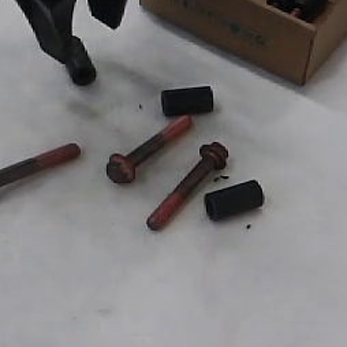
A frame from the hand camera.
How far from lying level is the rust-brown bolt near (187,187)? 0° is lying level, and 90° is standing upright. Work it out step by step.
Ends: upper (223,145); lower (150,228)
Axis, lower to upper (right, down, forward): (0.58, -0.64, 0.50)
Up: (0.00, -0.66, -0.75)
Result: 2 deg
